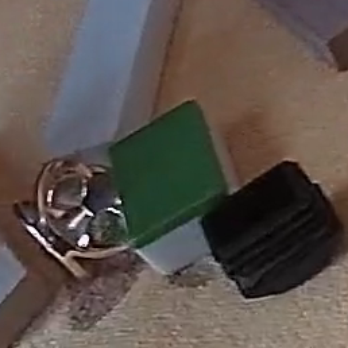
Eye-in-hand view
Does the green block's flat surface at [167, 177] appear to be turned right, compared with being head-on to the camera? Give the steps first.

Normal (right, down, forward): (-0.50, -0.56, -0.67)
Result: no

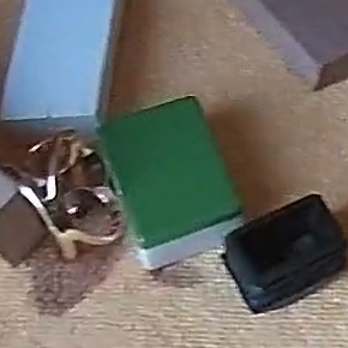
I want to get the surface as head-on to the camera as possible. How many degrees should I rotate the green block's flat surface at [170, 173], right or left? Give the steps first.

Normal (right, down, forward): (-0.06, -0.48, -0.88)
Result: turn it 4 degrees right

